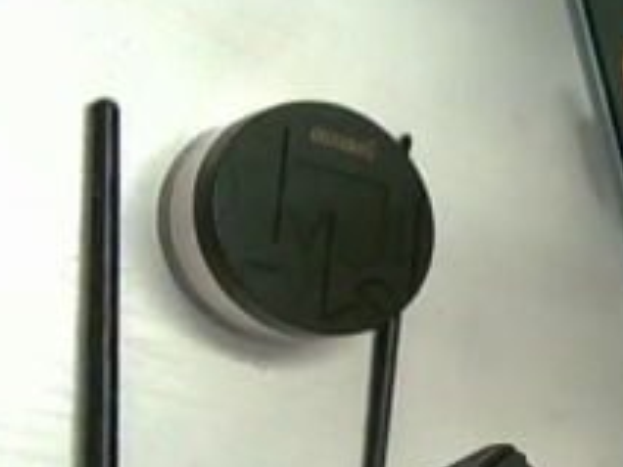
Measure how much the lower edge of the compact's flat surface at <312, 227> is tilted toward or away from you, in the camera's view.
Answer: 9° toward me
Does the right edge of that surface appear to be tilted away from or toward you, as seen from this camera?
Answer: away from me
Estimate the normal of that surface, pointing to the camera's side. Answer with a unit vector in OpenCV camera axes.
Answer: (0.46, -0.14, -0.88)
